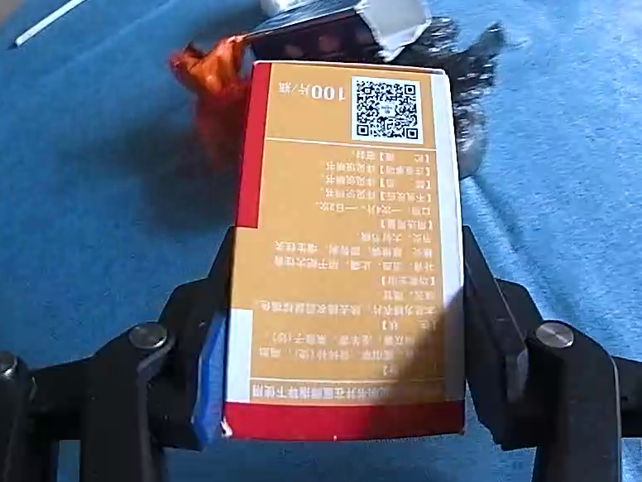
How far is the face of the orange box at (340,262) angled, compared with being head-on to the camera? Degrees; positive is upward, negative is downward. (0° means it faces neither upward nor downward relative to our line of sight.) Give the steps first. Normal (right, down, forward): [0.09, -0.27, -0.96]
Result: 13
